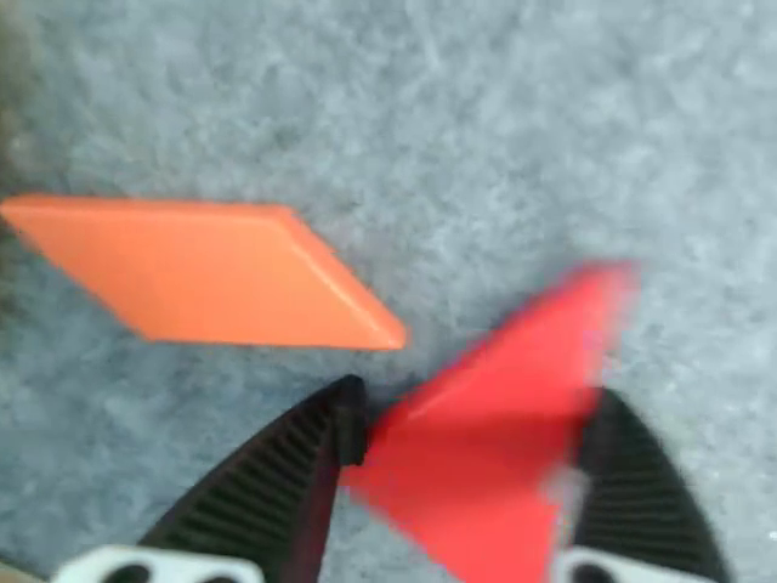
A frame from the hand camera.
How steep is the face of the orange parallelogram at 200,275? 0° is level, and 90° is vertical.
2°

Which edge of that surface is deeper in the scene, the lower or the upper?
the lower edge

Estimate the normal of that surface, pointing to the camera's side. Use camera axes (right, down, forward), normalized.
(-0.06, 0.42, -0.91)

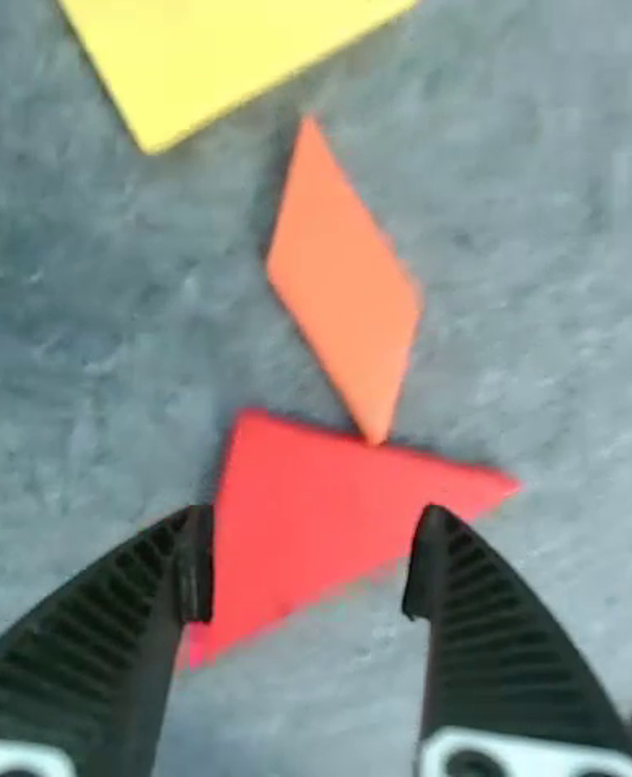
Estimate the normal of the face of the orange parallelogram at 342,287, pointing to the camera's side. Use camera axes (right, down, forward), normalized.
(0.04, 0.16, -0.99)

